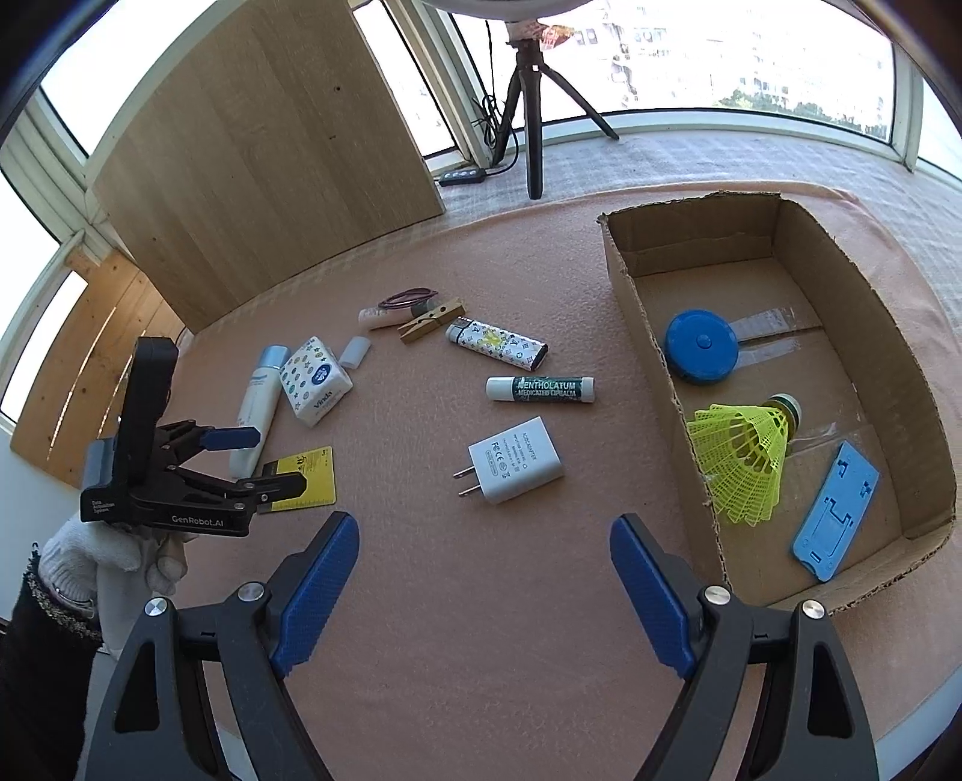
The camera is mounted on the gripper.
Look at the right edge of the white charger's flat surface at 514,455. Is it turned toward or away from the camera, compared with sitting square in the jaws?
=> Toward
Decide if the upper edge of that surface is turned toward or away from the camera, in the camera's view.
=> Away
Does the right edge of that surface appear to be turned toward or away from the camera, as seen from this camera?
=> Toward
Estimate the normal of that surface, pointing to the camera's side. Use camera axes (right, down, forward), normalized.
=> (-0.31, -0.50, -0.81)
